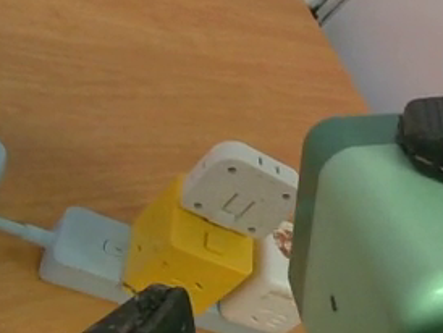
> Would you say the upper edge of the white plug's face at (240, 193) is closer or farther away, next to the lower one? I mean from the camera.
Closer
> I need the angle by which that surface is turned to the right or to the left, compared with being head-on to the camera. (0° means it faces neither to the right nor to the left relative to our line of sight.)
0°
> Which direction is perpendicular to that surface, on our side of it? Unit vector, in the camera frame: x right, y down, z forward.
(-0.02, 0.69, -0.72)
